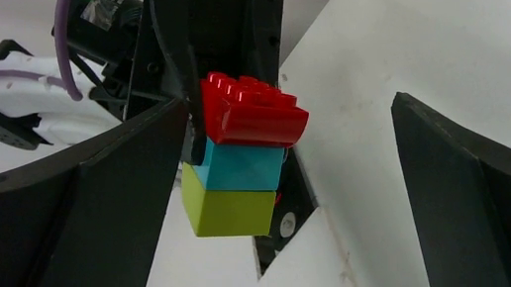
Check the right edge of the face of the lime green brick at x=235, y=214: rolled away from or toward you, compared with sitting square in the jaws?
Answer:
away from me
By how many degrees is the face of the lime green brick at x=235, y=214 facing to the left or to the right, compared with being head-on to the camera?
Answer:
8 degrees to the right
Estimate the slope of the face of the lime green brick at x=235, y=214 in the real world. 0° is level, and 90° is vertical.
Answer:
82 degrees
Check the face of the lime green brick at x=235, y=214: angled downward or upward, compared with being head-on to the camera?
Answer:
downward
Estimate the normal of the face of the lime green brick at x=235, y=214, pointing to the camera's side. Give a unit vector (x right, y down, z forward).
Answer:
[0.16, 0.30, -0.94]
